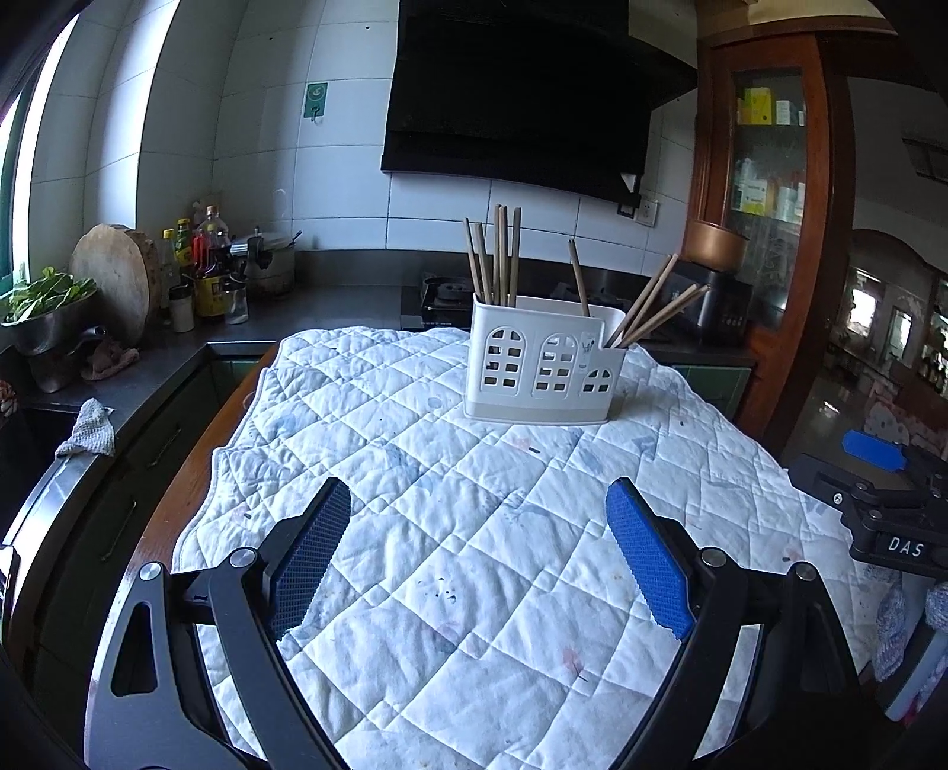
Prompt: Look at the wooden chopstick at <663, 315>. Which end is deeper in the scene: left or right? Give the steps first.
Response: Ends: left <618, 348>; right <707, 283>
Axis, right to left (right, down, forward): x=-0.53, y=0.46, z=0.71
Result: left

